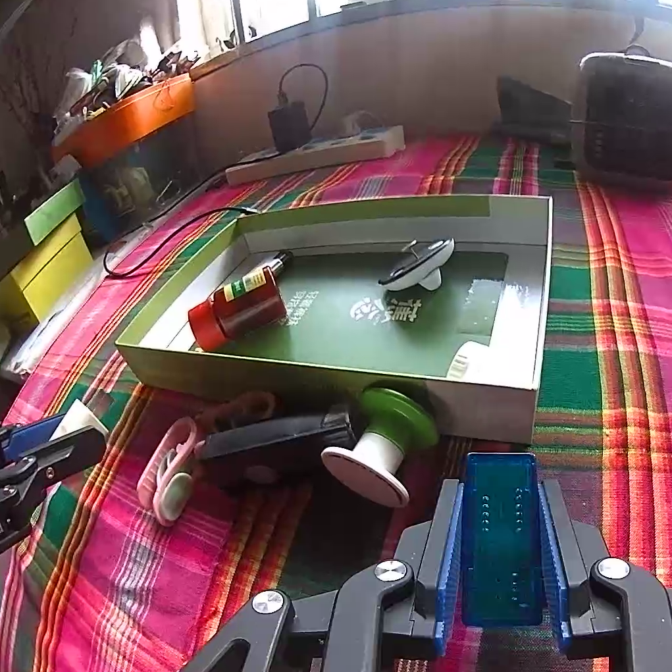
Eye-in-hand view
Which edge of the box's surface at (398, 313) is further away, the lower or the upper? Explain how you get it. Normal (right, down, forward): x=-0.31, y=-0.72, z=-0.62
Result: the upper edge
